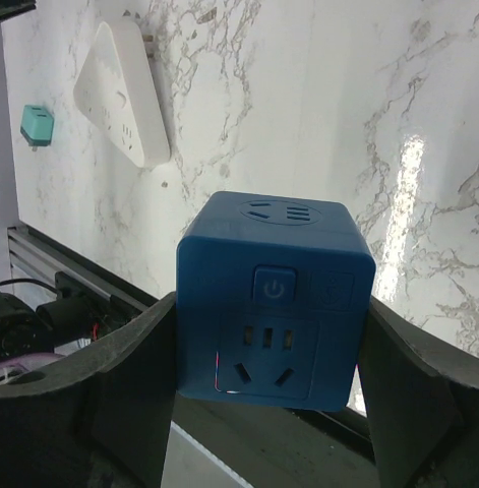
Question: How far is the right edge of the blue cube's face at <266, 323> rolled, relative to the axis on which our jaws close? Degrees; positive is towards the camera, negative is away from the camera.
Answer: 1

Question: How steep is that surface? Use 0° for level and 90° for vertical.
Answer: 38 degrees

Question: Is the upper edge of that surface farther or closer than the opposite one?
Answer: Closer

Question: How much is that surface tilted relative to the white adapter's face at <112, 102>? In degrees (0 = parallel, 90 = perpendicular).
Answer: 43 degrees

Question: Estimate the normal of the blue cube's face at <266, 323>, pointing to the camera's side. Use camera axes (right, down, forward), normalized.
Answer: [-0.09, 0.31, -0.95]

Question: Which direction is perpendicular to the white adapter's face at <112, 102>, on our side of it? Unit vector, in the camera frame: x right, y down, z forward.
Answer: [-0.74, 0.33, -0.59]

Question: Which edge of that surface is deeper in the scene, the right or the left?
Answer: Left

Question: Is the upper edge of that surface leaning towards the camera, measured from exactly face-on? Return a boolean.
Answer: True

